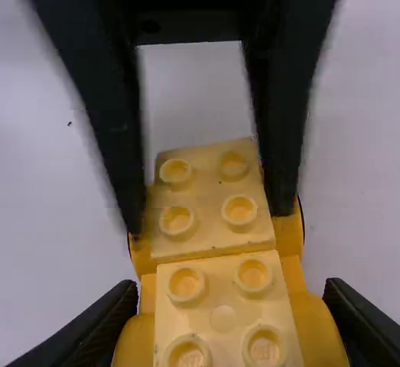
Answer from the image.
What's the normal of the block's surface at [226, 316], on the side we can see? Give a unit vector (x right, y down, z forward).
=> (-0.13, -0.60, -0.79)
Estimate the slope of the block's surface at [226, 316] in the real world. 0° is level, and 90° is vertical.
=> 2 deg
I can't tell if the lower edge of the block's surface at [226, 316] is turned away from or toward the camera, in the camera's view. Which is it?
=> toward
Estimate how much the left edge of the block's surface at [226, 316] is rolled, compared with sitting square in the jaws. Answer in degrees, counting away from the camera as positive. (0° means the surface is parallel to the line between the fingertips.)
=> 1
